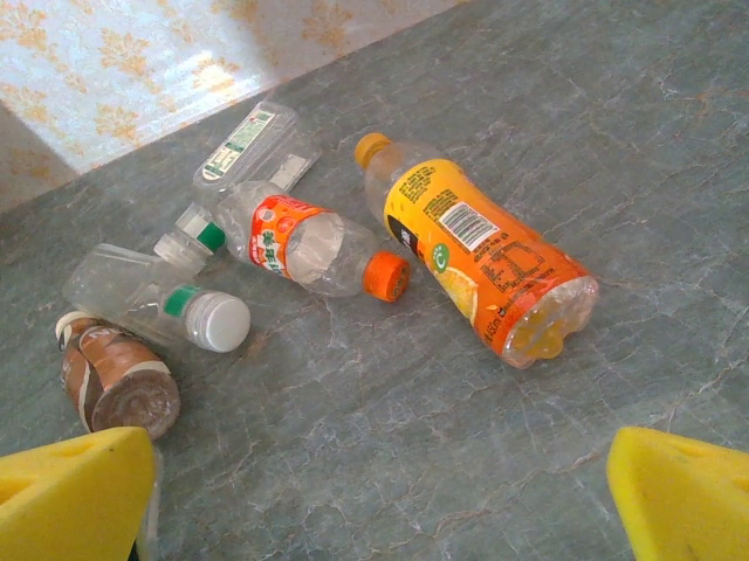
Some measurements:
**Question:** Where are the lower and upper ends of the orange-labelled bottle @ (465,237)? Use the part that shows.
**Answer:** (569,344) and (364,135)

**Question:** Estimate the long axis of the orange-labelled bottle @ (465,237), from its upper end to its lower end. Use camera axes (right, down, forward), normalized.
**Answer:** x=0.43, y=0.63, z=-0.64

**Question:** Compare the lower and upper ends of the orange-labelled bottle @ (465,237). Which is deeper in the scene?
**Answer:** the upper end

